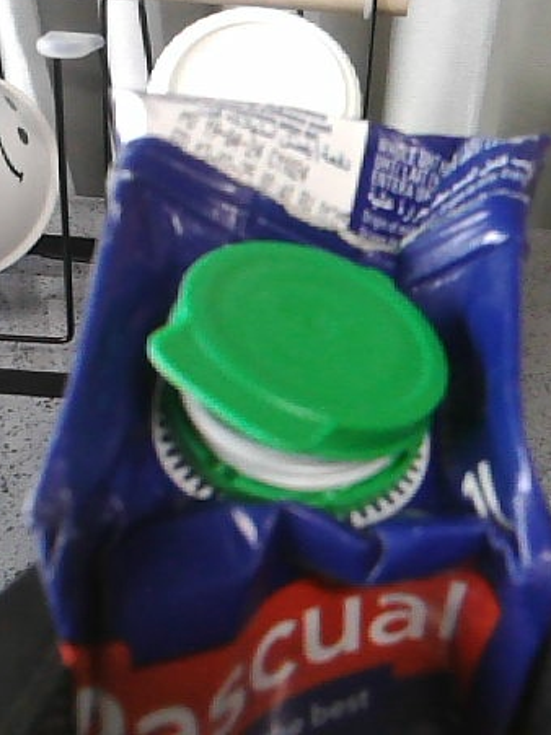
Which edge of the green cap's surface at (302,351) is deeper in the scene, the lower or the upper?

Upper.

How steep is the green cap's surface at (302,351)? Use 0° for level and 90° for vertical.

16°.

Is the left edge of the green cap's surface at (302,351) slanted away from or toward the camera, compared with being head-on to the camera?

Toward.

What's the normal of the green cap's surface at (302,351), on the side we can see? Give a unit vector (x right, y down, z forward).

(0.24, -0.64, -0.73)

